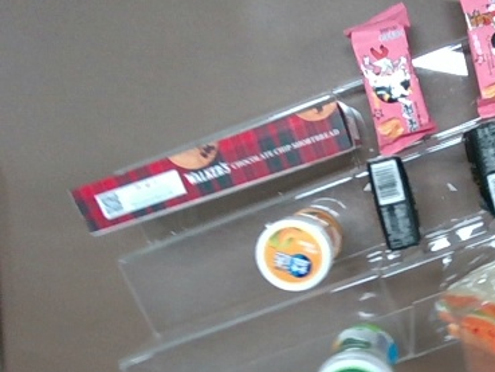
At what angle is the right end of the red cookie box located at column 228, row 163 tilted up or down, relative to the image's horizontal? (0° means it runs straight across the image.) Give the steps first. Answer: Ends: right column 356, row 119; left column 81, row 215
Result: 19 degrees up
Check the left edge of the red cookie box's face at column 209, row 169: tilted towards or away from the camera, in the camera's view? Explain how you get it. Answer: Normal (right, down, forward): x=-0.28, y=0.11, z=-0.95
Result: Away from the camera
